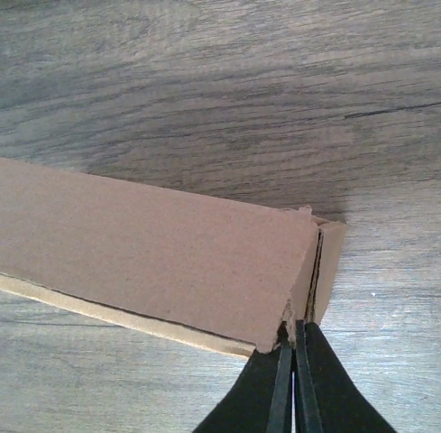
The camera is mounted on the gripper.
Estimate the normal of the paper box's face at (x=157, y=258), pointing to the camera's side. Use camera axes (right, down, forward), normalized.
(-0.20, -0.71, -0.67)
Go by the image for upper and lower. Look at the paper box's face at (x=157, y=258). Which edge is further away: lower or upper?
Upper
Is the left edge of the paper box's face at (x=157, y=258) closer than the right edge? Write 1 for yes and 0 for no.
0
